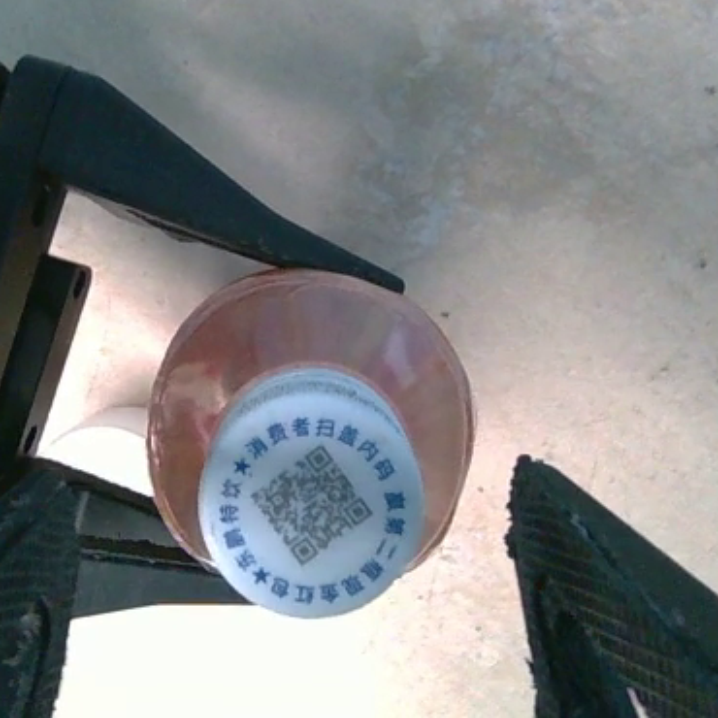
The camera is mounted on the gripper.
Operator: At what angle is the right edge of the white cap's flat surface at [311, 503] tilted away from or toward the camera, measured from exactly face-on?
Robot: 0°
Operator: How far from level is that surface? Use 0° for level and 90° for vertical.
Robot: 1°
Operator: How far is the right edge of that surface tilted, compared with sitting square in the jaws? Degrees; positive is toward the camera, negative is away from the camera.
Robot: 1
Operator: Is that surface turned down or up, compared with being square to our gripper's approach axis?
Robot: up
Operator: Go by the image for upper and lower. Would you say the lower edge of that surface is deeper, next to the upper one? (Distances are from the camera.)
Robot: yes
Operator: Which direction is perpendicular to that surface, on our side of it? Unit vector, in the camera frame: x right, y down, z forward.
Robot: [0.06, 0.10, -0.99]
